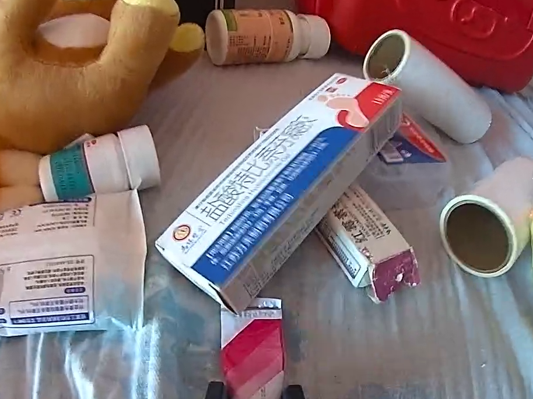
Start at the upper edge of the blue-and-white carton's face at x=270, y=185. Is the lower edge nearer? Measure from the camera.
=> yes
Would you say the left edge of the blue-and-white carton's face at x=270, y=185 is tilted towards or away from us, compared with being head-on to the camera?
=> away
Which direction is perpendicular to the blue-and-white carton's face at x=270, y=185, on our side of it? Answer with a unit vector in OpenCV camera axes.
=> (-0.18, -0.59, -0.79)
